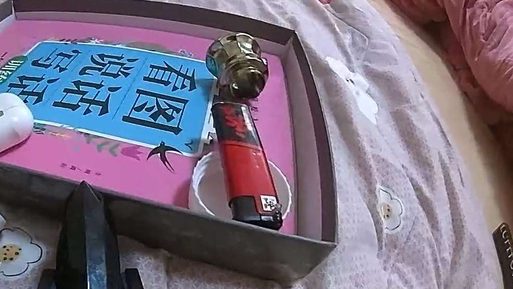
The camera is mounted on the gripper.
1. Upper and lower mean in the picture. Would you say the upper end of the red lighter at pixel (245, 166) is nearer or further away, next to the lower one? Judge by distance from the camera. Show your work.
Ends: upper (227, 98); lower (258, 234)
Axis, lower to upper (right, down, forward): x=-0.20, y=-0.68, z=0.70
Result: Further away.
